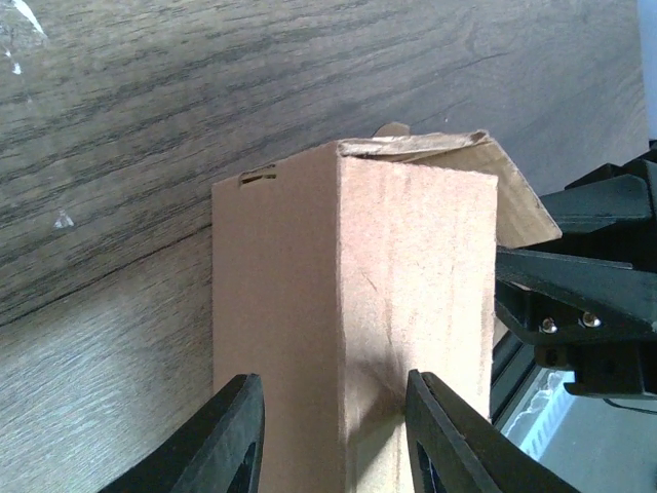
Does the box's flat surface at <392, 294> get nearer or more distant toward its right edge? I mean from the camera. more distant
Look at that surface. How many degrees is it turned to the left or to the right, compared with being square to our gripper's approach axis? right by 31°
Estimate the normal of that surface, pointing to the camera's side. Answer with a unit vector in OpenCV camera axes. (0.47, 0.03, -0.88)
